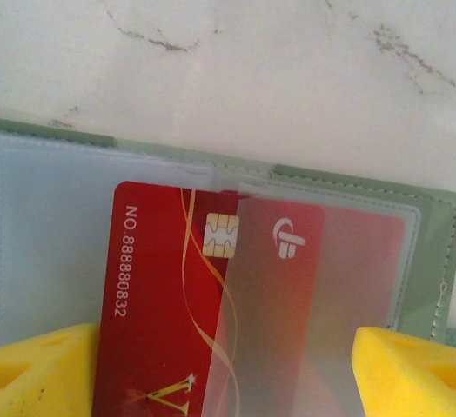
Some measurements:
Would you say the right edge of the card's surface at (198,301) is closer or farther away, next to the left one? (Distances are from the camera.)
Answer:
farther away
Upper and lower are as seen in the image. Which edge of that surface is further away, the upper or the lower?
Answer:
lower
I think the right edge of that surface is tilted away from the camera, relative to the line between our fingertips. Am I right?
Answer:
yes
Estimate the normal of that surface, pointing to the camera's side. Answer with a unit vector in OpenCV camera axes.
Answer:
[0.23, 0.09, -0.97]
